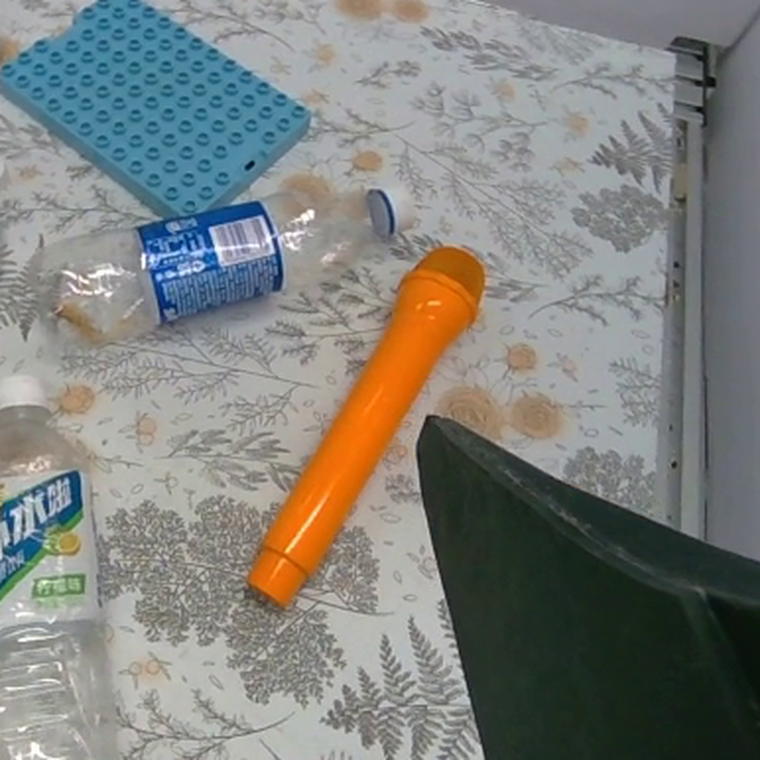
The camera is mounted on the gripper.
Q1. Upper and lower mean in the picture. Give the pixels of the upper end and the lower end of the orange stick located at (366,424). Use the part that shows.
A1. (465,251) and (267,597)

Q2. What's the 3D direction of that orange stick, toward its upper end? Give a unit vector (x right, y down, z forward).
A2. (0.45, -0.80, 0.40)

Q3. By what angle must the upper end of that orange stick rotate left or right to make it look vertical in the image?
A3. Turn it 30° left.

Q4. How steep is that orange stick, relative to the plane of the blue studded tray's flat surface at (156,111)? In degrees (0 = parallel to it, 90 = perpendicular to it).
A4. 4°.

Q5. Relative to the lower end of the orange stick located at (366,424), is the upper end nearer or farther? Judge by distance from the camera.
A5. Farther.

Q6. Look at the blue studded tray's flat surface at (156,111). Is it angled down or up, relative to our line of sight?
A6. Up.

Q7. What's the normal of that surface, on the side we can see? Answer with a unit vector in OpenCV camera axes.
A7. (0.23, -0.40, -0.89)

